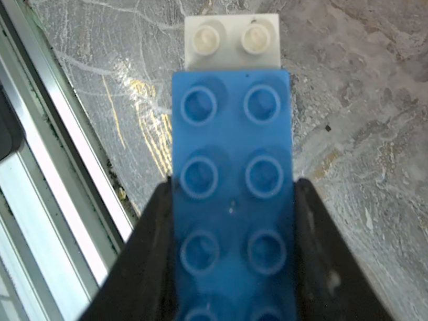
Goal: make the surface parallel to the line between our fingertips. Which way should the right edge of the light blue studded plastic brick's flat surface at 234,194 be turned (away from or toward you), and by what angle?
Turn it 2° toward me.
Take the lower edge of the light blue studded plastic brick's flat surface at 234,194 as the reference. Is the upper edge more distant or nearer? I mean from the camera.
Nearer.
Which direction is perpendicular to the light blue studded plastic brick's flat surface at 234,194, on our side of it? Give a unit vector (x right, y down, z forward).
x=-0.04, y=0.26, z=-0.97
